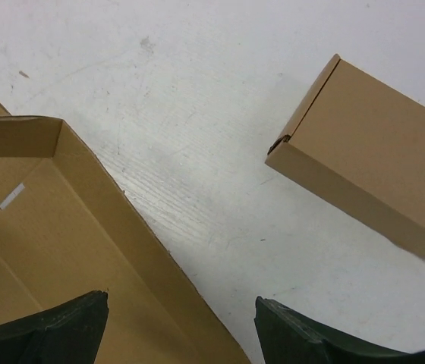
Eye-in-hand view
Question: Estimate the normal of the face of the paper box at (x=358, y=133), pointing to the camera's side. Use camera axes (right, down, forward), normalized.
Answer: x=0.10, y=-0.19, z=-0.98

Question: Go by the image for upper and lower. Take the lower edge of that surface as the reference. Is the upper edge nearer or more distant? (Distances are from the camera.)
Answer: more distant

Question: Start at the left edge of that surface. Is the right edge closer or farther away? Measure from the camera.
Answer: farther away

